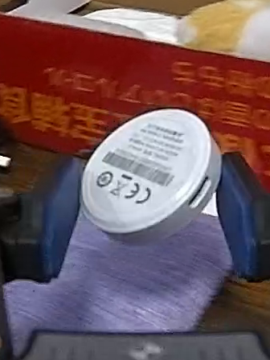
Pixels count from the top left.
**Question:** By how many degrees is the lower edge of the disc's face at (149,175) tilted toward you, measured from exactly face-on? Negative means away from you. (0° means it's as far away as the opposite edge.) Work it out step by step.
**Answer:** Normal (right, down, forward): x=-0.31, y=-0.60, z=-0.74
Result: 39

